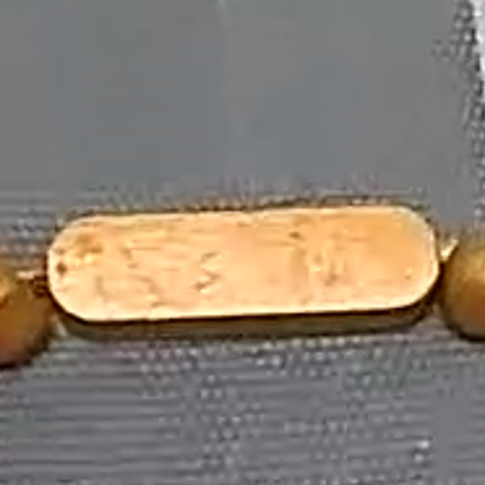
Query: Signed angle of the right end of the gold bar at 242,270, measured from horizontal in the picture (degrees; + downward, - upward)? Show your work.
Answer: Ends: right 442,263; left 43,274
Result: -1
